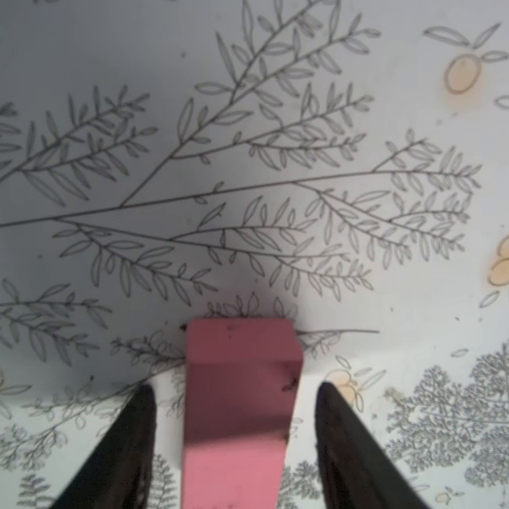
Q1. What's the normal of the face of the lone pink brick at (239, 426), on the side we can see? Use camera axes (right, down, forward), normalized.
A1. [0.17, 0.46, -0.87]

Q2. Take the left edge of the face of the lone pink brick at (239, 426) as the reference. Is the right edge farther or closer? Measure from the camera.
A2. farther

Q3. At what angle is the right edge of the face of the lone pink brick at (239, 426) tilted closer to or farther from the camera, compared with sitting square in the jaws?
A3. 6 degrees farther

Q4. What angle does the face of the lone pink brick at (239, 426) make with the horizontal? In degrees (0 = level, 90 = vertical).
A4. 1 degree

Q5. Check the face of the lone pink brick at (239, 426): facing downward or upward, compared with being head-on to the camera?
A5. down

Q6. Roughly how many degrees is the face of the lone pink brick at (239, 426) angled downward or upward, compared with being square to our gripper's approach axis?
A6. 6 degrees up

